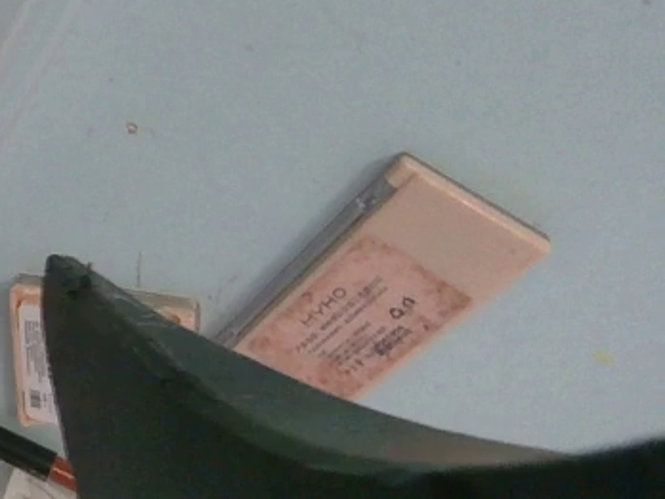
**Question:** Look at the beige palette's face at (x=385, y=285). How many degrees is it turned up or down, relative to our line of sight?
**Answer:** 31 degrees down

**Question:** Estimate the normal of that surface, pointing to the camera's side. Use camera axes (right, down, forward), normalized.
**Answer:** [-0.01, 0.48, -0.88]

